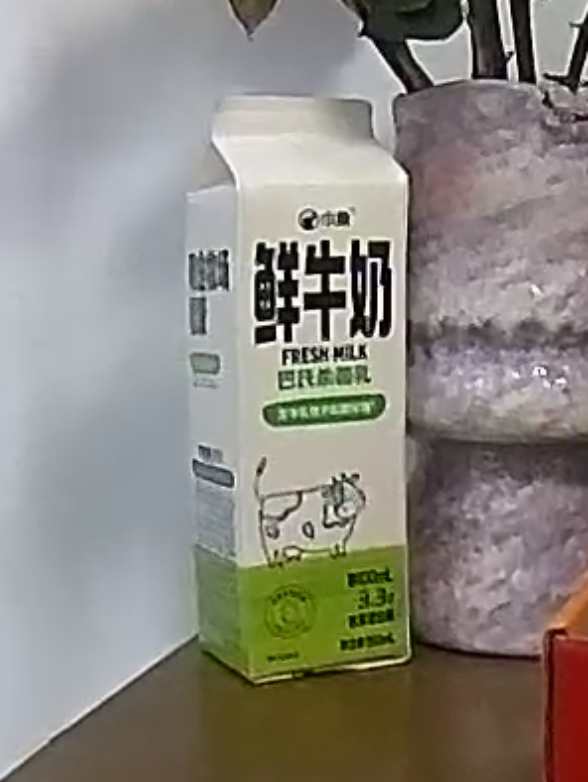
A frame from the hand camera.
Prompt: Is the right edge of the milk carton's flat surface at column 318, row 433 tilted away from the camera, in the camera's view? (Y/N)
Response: Y

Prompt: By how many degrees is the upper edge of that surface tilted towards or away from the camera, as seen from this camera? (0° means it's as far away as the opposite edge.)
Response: 5 degrees towards

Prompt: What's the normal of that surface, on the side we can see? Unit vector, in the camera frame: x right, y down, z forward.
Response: (0.34, 0.05, -0.94)

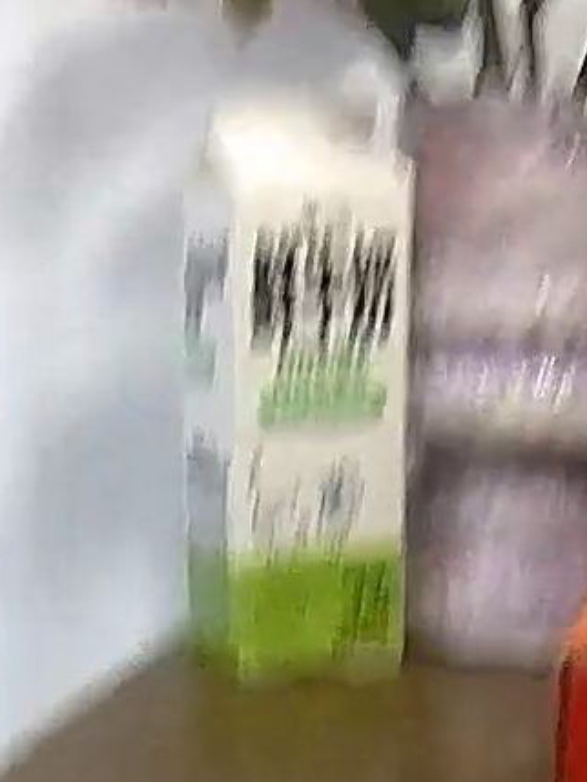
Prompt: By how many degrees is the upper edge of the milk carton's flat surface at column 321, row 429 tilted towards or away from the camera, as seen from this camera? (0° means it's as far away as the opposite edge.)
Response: 6 degrees towards

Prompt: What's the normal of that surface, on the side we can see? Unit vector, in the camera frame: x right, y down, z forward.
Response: (0.34, 0.06, -0.94)

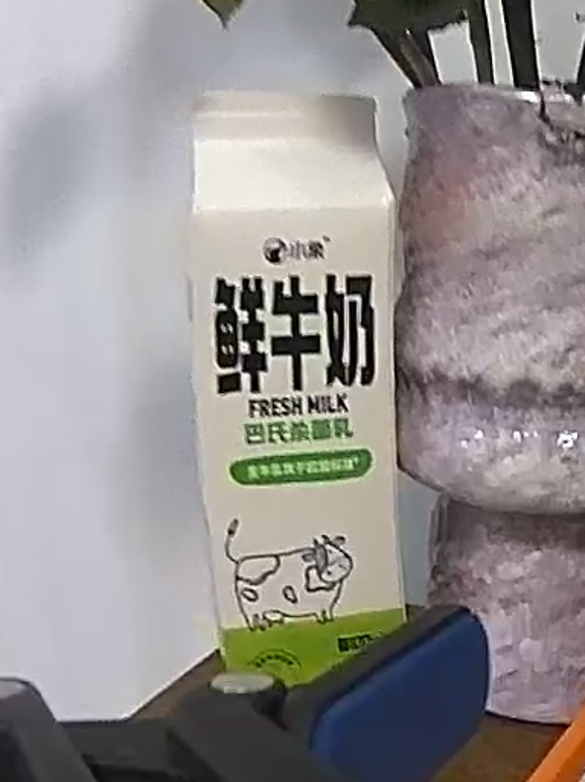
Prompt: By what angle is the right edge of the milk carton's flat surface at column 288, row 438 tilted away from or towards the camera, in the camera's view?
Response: 6 degrees away

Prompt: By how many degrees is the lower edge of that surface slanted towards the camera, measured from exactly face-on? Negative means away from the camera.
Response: -15

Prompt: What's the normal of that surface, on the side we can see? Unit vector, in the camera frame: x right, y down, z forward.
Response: (0.10, 0.21, -0.97)

